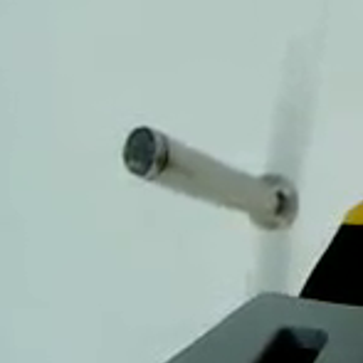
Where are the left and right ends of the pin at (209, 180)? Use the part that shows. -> (124, 143) and (297, 210)
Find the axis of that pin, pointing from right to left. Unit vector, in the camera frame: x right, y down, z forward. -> [-0.62, -0.19, -0.76]
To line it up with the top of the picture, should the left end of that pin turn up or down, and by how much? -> turn it down by 21 deg
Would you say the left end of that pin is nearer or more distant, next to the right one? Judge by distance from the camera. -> nearer
